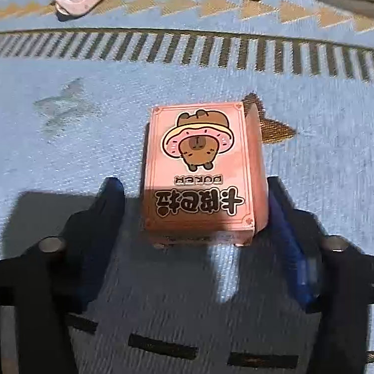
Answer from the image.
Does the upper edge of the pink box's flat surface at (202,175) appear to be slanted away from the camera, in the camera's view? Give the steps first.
Normal (right, down, forward): x=-0.08, y=-0.32, z=-0.94
Result: Yes.
